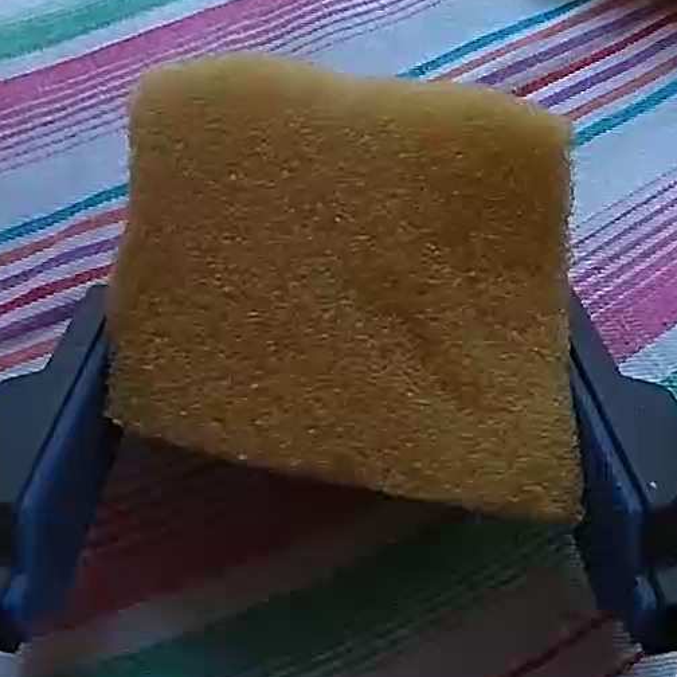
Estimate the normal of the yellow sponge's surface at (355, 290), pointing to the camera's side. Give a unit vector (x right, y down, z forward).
x=-0.08, y=-0.07, z=-0.99
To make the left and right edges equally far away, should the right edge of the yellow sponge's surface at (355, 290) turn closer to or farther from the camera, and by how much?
Turn it 3° farther from the camera.
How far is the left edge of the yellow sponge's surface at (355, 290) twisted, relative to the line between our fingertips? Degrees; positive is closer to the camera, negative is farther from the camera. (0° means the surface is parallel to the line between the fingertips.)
-6
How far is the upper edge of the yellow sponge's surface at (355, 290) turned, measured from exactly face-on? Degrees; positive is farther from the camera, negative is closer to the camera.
8
